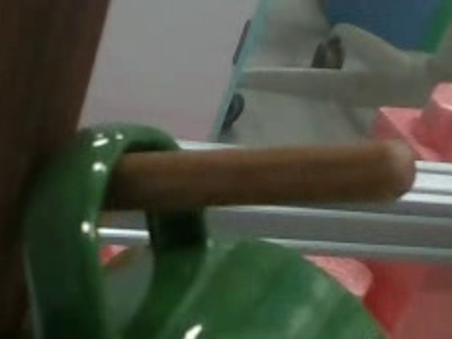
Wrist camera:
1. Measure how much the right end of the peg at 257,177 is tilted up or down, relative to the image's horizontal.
2° up.
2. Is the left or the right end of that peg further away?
The left end.
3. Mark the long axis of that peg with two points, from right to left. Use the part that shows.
414,170 and 107,183
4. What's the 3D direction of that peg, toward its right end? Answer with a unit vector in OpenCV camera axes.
[0.90, -0.04, -0.44]
